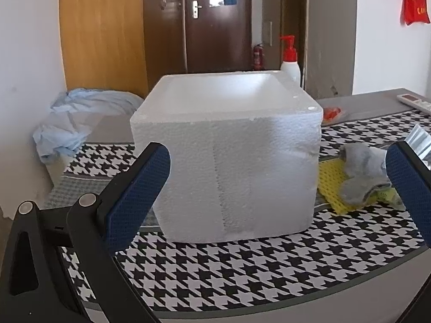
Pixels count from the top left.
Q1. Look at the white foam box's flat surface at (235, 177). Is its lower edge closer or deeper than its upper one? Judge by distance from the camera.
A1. deeper

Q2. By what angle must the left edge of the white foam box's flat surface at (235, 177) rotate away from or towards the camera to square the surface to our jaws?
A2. turn it away from the camera by 11°

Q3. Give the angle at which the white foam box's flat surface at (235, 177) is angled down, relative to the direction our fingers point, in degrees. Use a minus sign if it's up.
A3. -3

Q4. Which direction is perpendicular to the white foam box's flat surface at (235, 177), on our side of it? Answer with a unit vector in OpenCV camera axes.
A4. x=-0.01, y=0.54, z=-0.84

